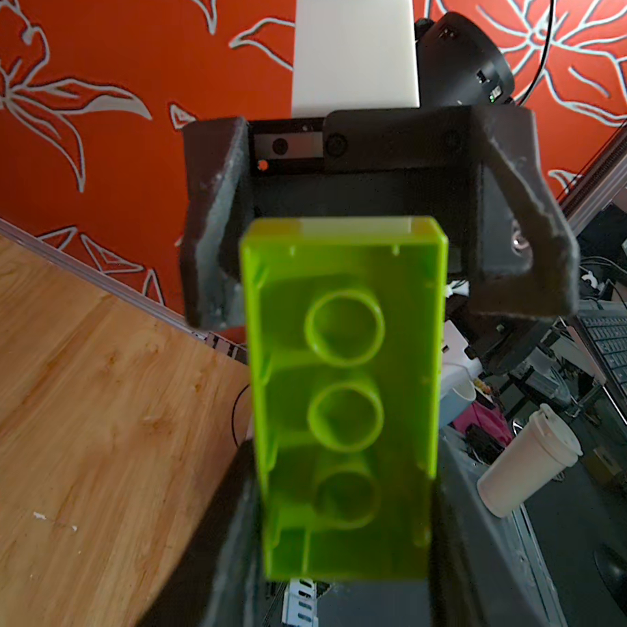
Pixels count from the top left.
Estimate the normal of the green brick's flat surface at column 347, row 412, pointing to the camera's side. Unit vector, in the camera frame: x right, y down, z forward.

[-0.06, 0.41, -0.91]

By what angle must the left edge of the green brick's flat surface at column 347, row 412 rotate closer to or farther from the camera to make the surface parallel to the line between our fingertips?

0°.

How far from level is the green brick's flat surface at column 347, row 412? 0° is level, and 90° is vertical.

81°.

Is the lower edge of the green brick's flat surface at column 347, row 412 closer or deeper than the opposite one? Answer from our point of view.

Deeper.

